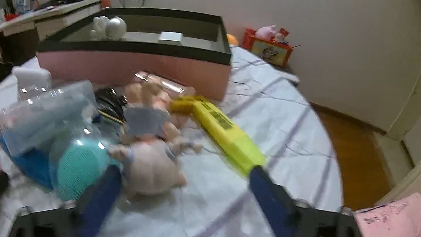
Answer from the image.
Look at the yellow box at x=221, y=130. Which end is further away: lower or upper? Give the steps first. Ends: lower x=260, y=170; upper x=182, y=90
Axis, upper to lower (right, down, forward): x=0.60, y=0.60, z=-0.53
Result: Upper
